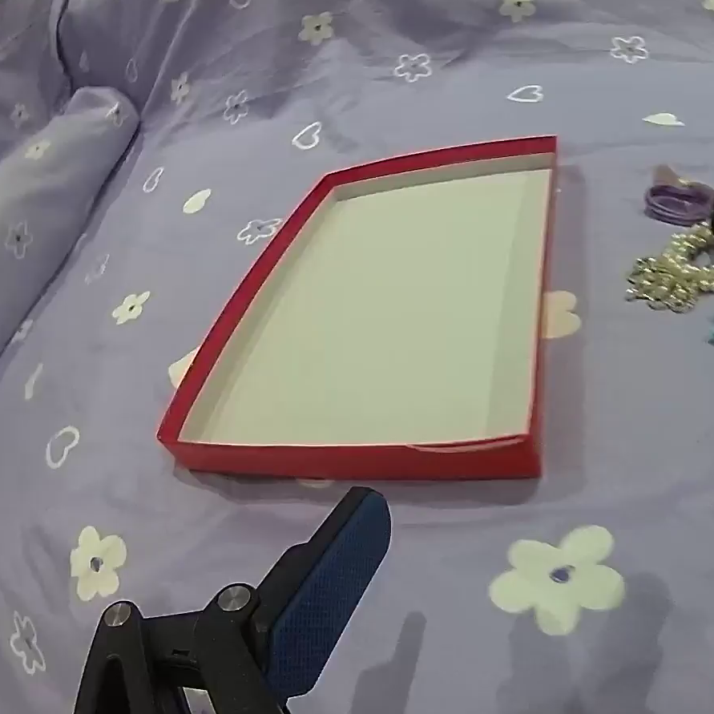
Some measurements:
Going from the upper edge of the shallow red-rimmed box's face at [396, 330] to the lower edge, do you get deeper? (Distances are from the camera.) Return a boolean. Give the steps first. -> Normal (right, down, forward): x=-0.39, y=-0.68, z=-0.63
Result: False
